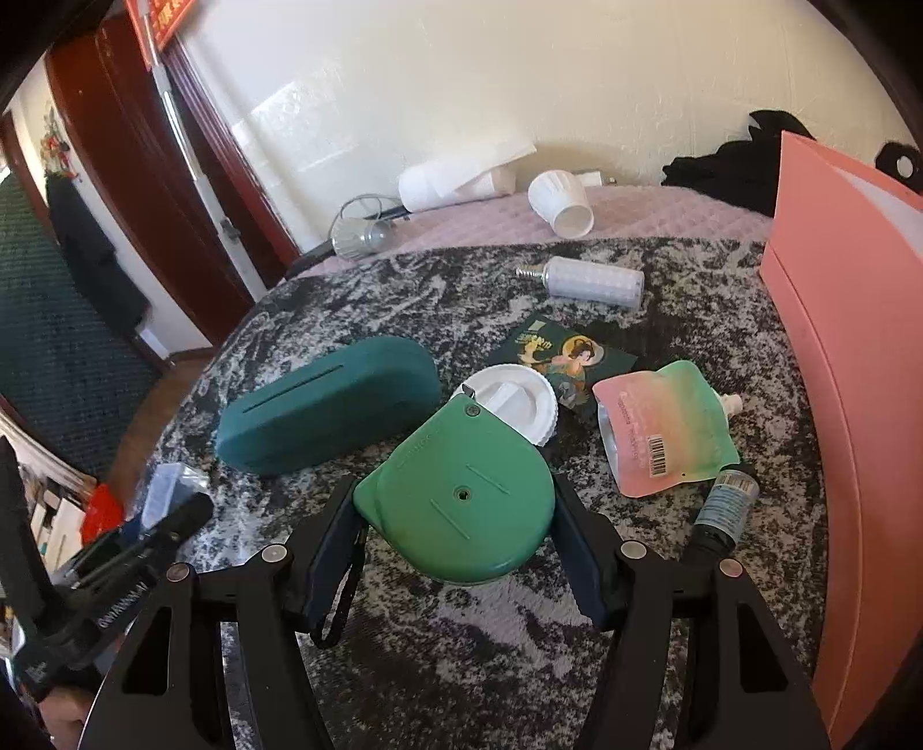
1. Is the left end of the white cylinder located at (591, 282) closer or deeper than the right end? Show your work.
Ends: left (540, 273); right (643, 293)
Axis, right to left (right, down, forward): x=-0.83, y=-0.25, z=0.49
Result: deeper
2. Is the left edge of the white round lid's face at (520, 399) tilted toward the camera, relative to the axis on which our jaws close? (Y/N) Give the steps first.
Normal (right, down, forward): x=-0.31, y=-0.53, z=-0.79
Line between the fingertips: x=1.00, y=0.00, z=0.03
Result: N
